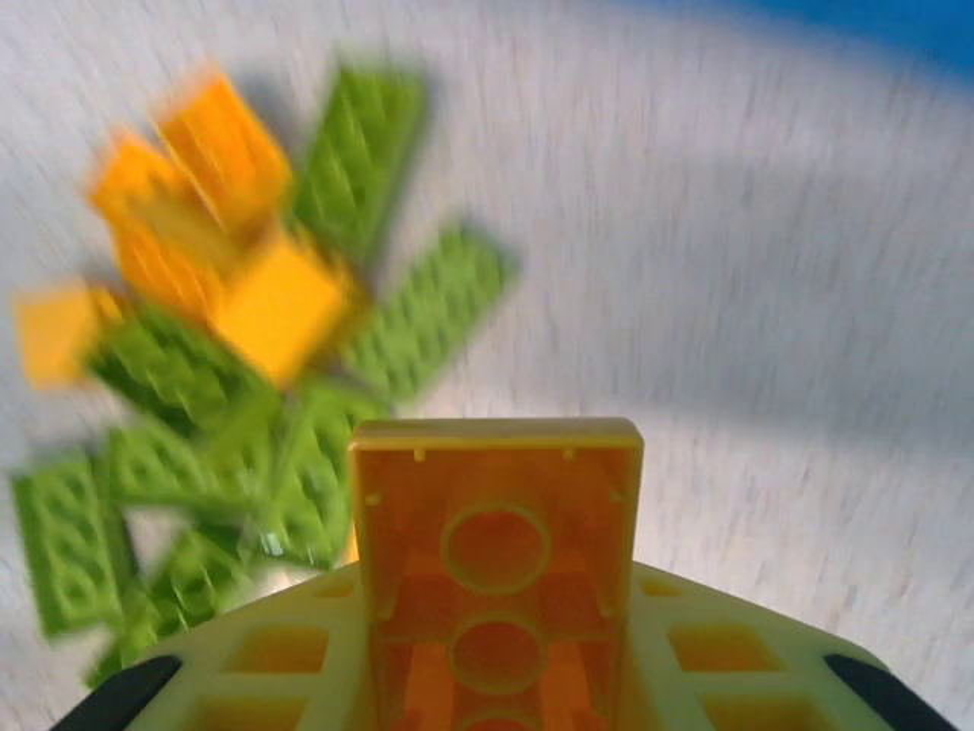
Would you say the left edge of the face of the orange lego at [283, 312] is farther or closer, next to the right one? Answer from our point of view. Farther.
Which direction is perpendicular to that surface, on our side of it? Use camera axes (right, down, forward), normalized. x=-0.08, y=-0.08, z=-0.99
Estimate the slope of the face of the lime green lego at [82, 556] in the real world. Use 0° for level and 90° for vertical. 3 deg.
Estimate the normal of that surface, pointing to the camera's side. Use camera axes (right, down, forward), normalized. x=-0.05, y=-0.11, z=-0.99
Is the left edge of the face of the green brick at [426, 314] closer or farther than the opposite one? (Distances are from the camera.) Farther.
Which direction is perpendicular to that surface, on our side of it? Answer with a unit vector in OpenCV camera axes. x=-0.08, y=-0.07, z=-0.99
